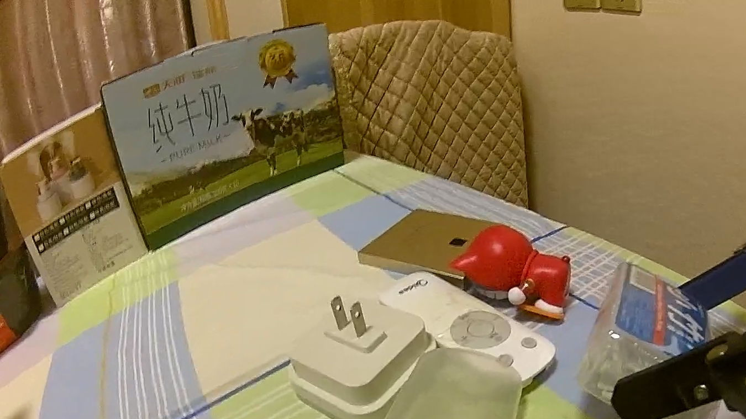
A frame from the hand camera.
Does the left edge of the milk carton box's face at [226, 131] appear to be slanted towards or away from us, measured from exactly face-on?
Towards us
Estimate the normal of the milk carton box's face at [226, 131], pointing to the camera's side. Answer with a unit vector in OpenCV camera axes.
x=0.60, y=0.22, z=-0.77
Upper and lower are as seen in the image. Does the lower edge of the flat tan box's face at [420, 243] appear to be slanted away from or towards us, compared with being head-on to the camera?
Towards us
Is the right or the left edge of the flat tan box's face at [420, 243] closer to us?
The right edge
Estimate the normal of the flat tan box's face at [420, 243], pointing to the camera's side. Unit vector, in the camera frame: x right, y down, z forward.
x=-0.13, y=-0.91, z=-0.38
